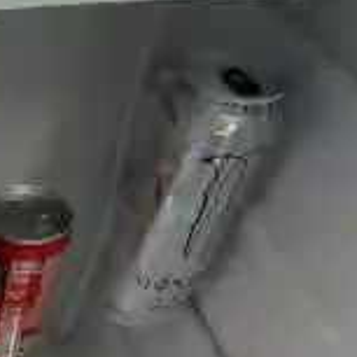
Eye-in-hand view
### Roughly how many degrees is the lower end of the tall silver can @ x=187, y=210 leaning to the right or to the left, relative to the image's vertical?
24 deg to the left

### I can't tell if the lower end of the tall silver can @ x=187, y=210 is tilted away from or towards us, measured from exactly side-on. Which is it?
away from us

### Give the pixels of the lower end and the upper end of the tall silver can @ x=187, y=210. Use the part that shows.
x=134, y=325 and x=250, y=70

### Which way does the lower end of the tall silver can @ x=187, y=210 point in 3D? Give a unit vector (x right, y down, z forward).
(-0.28, 0.85, 0.44)

